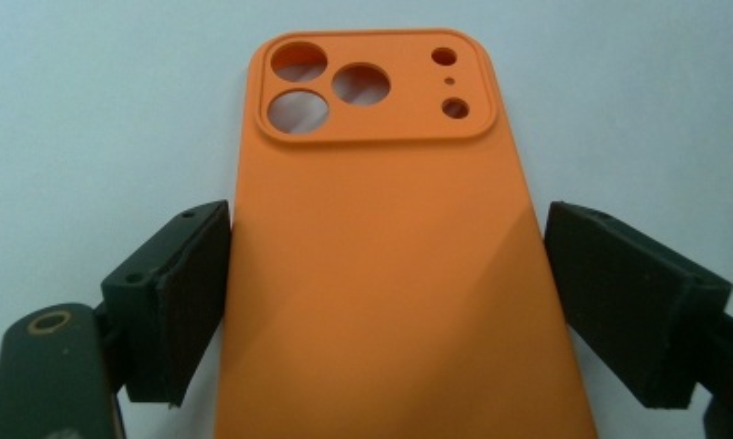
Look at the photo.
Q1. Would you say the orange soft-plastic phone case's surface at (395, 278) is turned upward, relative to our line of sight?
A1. Yes.

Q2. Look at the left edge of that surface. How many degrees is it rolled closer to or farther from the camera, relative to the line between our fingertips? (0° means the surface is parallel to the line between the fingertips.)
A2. 1 degree farther from the camera.

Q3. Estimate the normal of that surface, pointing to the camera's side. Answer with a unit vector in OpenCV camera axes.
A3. (0.03, -0.39, -0.92)

